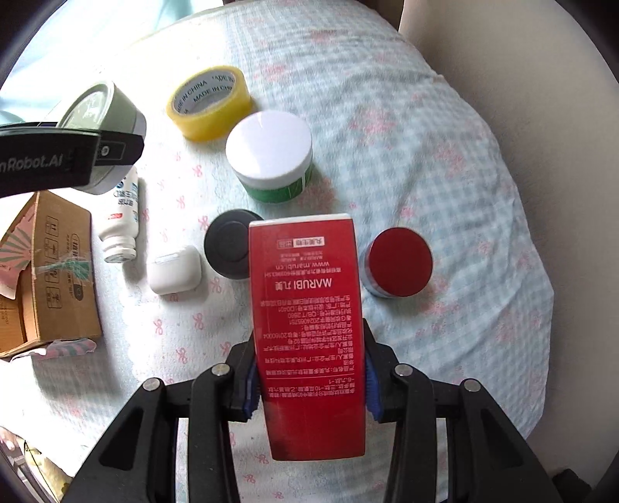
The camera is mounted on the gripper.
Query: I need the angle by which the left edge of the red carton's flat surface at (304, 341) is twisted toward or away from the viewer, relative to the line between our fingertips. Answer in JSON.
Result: {"direction": "away", "degrees": 2}
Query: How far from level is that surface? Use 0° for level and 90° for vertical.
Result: 1°
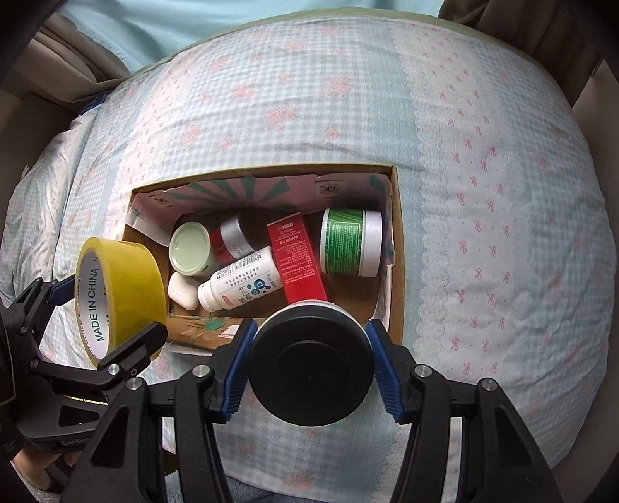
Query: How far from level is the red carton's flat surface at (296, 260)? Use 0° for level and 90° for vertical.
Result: 3°
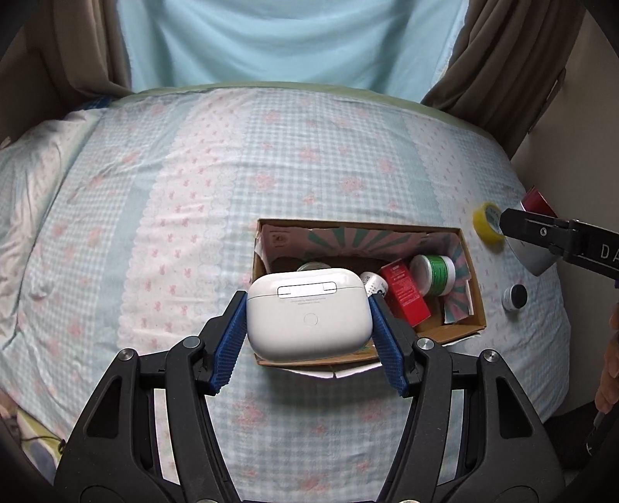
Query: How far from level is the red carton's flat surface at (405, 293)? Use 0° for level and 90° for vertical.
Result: 3°
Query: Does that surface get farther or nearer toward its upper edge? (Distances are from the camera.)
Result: Farther
